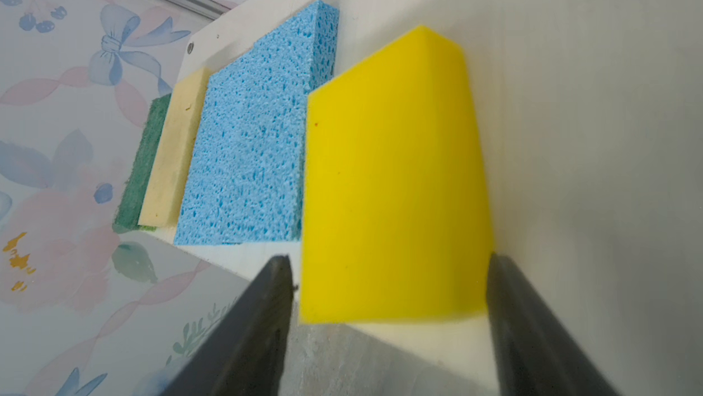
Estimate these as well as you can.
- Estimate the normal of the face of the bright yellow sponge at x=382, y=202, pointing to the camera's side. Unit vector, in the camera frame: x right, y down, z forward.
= (-0.70, -0.12, -0.70)
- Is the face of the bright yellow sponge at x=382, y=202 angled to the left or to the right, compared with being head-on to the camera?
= left
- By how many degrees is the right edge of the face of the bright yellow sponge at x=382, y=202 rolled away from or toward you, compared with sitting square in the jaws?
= 40 deg toward
